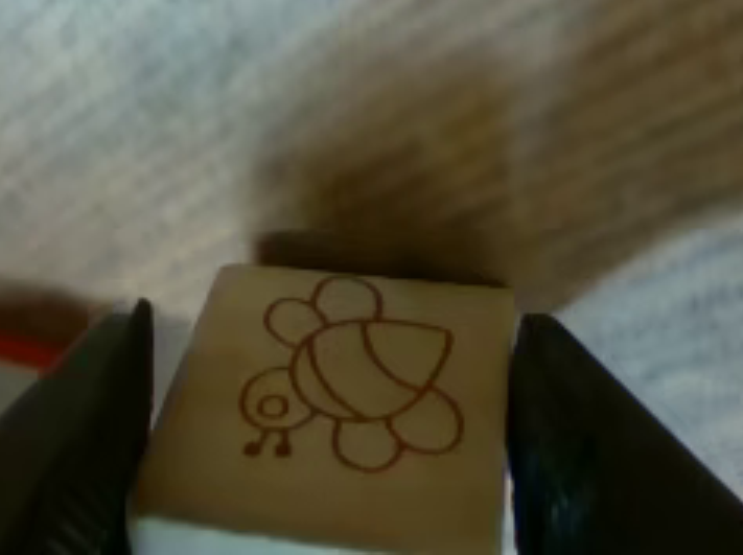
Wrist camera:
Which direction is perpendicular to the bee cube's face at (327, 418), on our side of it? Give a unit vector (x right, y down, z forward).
[0.06, -0.68, -0.73]
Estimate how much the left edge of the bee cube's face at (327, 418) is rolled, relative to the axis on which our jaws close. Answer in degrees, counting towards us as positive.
2
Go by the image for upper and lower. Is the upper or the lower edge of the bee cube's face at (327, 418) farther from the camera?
The upper edge
